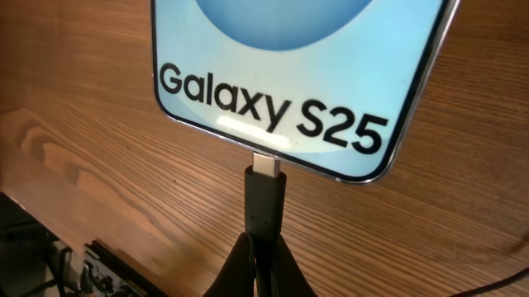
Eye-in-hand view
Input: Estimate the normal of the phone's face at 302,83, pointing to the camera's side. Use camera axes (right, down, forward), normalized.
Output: [-0.39, 0.32, -0.86]
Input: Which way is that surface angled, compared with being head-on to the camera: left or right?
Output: Left
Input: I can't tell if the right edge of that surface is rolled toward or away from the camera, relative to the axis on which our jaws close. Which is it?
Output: Toward
